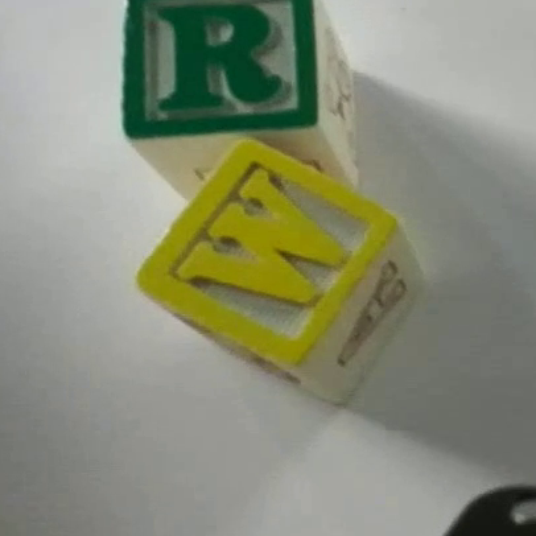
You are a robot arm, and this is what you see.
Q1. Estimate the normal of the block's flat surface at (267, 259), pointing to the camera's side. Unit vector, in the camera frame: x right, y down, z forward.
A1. (-0.23, -0.33, -0.91)

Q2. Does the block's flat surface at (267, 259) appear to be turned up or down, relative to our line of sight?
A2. up

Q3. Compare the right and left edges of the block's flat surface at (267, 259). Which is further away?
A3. the left edge

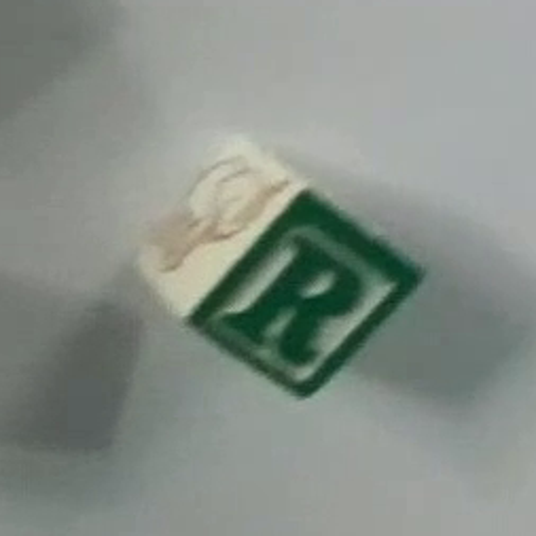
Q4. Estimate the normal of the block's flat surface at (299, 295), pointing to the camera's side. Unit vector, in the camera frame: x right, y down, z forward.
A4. (0.37, 0.37, -0.85)

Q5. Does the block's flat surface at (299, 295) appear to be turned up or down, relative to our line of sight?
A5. down

